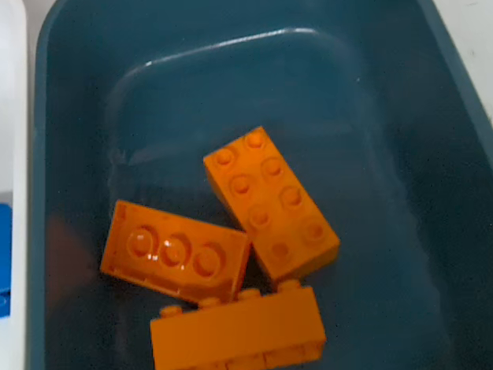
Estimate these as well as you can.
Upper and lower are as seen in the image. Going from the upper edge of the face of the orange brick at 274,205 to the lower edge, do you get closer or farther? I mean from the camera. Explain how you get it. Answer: Normal (right, down, forward): (-0.07, -0.44, -0.89)
Result: Closer.
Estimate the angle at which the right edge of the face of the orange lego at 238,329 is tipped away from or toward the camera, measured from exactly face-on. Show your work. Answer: Normal (right, down, forward): (-0.06, -0.43, -0.90)
Result: Toward by 4 degrees.
